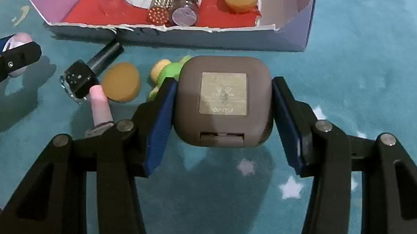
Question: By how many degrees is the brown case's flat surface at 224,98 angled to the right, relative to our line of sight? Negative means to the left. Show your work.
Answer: Normal (right, down, forward): x=-0.09, y=-0.16, z=-0.98
Result: -2

